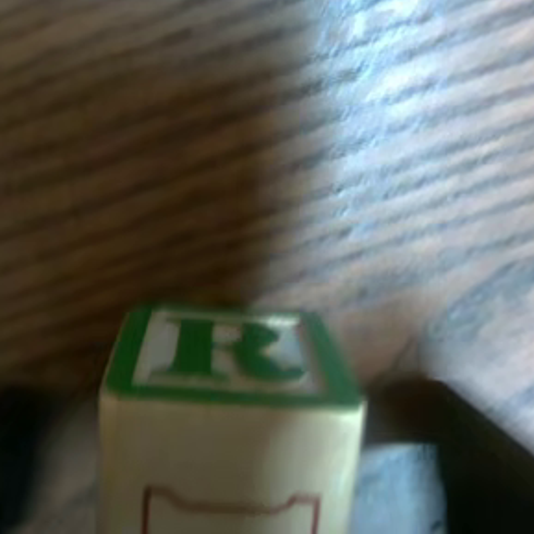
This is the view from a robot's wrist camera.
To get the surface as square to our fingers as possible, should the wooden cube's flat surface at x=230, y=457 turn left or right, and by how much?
turn it 3° right
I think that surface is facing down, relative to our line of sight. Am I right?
yep
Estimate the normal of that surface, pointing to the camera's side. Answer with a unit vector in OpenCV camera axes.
x=0.04, y=0.25, z=-0.97
